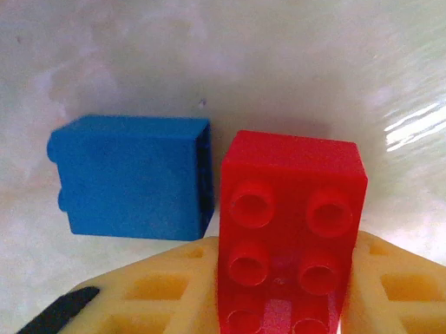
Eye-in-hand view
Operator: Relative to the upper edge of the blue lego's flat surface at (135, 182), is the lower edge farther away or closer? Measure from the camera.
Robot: farther away
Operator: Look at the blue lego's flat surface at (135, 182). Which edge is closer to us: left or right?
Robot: the right edge
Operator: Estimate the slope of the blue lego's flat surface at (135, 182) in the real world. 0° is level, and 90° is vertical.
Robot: 0 degrees
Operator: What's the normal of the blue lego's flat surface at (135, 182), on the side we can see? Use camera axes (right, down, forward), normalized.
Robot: (-0.20, 0.42, -0.88)
